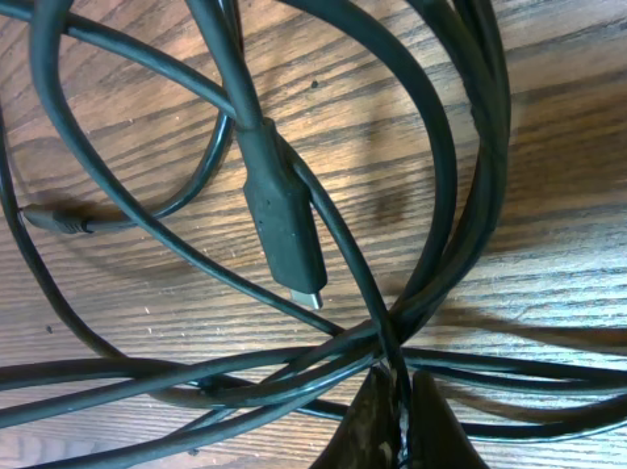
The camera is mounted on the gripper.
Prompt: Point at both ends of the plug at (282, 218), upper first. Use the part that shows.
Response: (249, 123) and (314, 309)

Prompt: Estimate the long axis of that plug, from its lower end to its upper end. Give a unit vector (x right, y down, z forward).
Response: (-0.25, -0.83, -0.50)

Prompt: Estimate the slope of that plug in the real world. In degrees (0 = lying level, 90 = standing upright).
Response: 13°

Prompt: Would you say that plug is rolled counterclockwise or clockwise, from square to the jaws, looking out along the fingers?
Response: counterclockwise

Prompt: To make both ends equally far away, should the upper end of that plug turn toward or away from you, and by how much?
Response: turn it away from me by 29°

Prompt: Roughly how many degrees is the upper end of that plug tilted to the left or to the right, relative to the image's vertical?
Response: to the left by 19°

